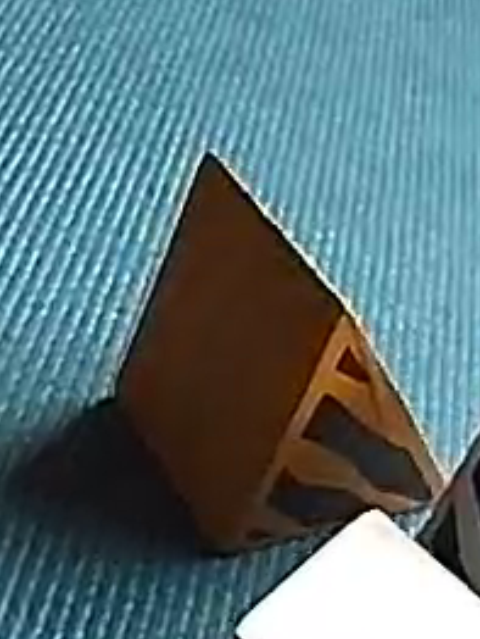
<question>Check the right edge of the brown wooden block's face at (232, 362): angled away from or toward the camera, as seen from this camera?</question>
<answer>Toward the camera</answer>
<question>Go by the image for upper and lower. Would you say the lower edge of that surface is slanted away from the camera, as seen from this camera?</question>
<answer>Yes</answer>
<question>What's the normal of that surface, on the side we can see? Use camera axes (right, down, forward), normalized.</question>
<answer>(-0.78, 0.12, -0.61)</answer>
